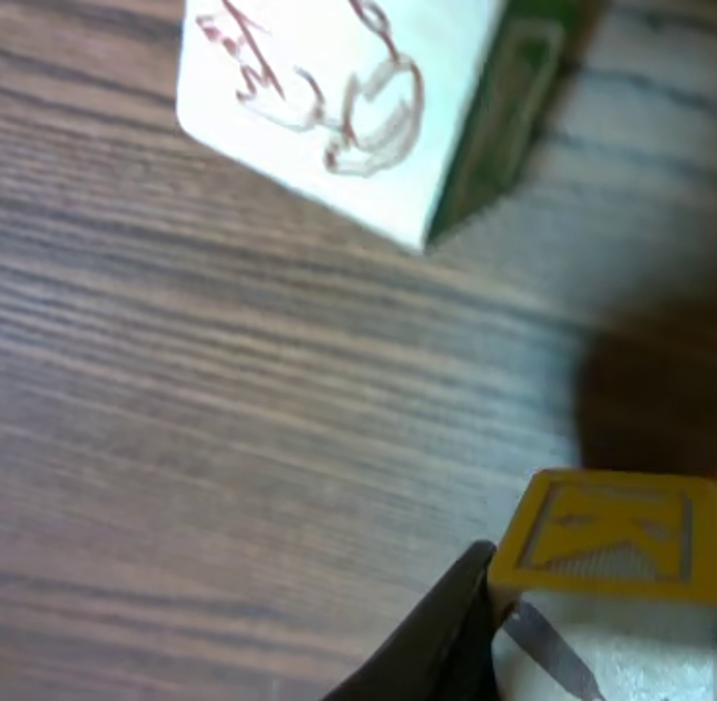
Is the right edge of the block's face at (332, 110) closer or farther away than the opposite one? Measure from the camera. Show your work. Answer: Normal (right, down, forward): (-0.47, 0.46, -0.76)
Result: Closer
